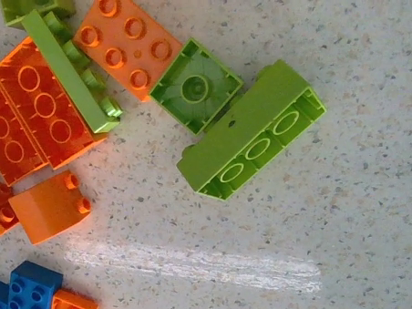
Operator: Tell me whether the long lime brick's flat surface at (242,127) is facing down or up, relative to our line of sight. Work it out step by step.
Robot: Normal (right, down, forward): x=-0.47, y=-0.27, z=-0.84
Result: up
